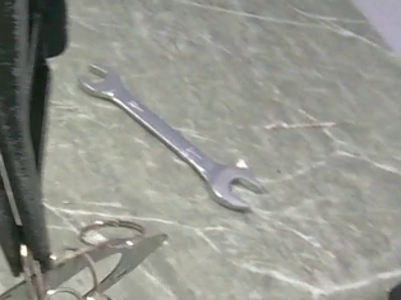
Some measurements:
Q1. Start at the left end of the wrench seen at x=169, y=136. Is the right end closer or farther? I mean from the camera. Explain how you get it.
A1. Ends: right x=253, y=206; left x=88, y=69
Axis, left to right (right, down, forward): [0.73, 0.63, -0.27]
Result: closer

